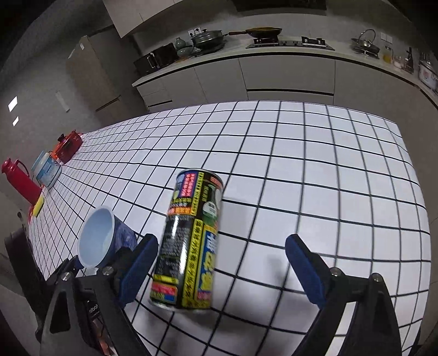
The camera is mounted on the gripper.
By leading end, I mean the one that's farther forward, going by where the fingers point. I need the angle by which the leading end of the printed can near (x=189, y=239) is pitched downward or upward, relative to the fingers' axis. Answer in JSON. {"direction": "up", "degrees": 42}
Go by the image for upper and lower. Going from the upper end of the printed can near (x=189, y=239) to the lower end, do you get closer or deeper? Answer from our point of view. Closer.
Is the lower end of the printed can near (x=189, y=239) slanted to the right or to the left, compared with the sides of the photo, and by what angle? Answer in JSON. {"direction": "left", "degrees": 9}
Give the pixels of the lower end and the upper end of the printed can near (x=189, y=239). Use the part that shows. (x=180, y=309) and (x=202, y=169)
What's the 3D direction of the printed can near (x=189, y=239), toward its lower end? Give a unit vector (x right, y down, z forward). [-0.09, 0.79, -0.60]
